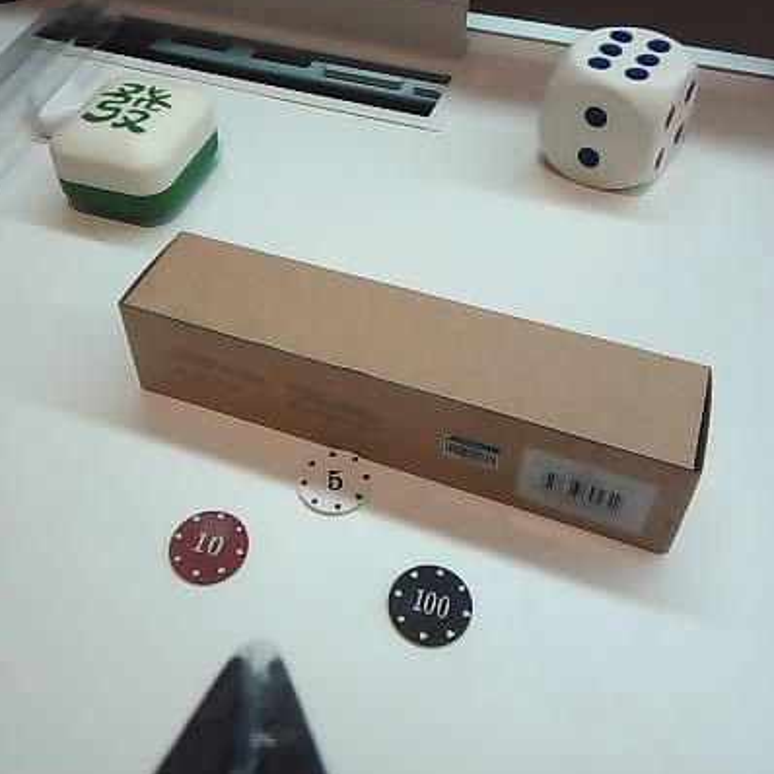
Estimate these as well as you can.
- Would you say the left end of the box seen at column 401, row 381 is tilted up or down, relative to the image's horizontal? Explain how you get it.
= Ends: left column 122, row 296; right column 700, row 472
Result: up
